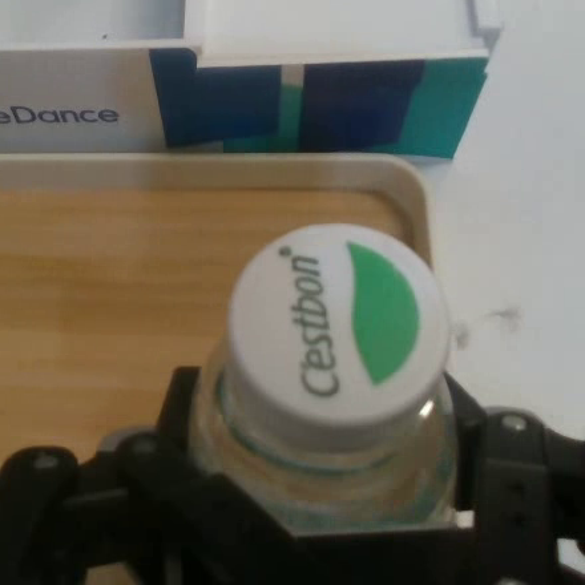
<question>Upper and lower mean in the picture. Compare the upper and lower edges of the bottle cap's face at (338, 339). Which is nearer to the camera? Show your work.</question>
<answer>Normal (right, down, forward): [0.11, -0.57, -0.81]
Result: the lower edge</answer>
